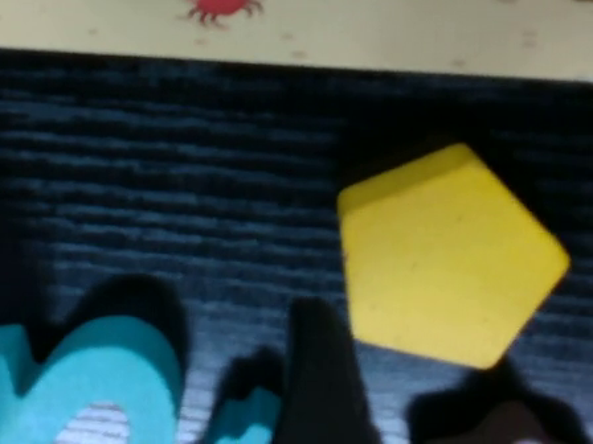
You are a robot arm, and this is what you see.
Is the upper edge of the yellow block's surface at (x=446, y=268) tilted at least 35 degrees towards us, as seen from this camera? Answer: no
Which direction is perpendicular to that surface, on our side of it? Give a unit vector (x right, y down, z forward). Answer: [0.00, 0.35, -0.93]
